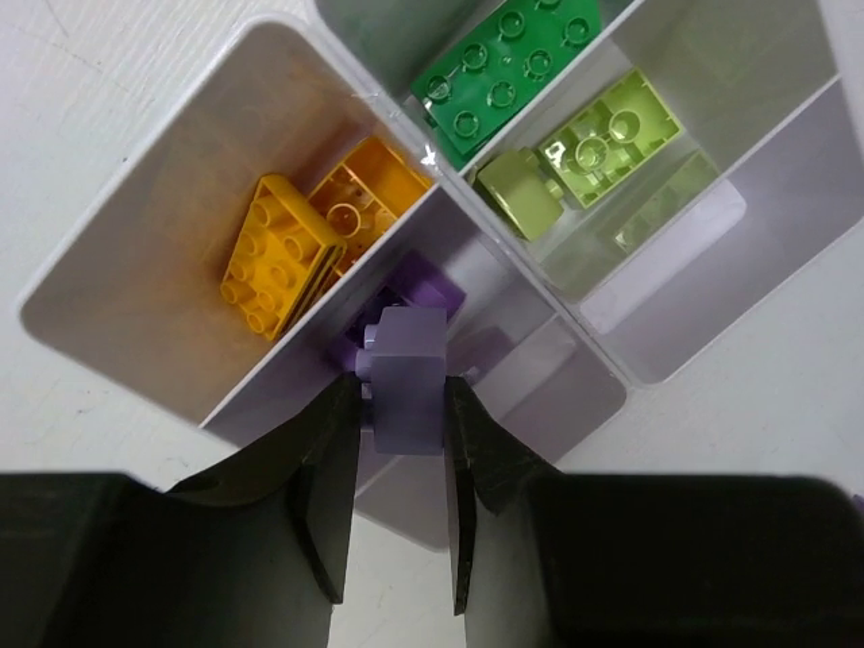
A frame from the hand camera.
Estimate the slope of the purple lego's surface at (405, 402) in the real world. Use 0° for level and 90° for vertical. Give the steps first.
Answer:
Normal (right, down, forward): (0.01, 0.38, -0.93)
Up: (-0.04, 0.20, -0.98)
Result: 11°
